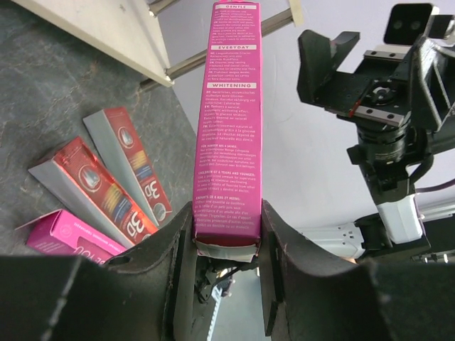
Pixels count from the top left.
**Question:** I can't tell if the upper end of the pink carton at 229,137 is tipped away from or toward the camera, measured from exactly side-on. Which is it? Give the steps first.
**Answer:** Ends: upper 236,1; lower 223,260
Axis, lower to upper (right, down, forward): [0.04, -0.91, 0.40]
Result: Away from the camera

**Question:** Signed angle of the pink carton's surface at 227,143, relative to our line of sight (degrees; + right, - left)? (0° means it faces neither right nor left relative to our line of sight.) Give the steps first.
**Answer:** Normal (right, down, forward): [-0.02, -0.40, -0.92]
Result: -1

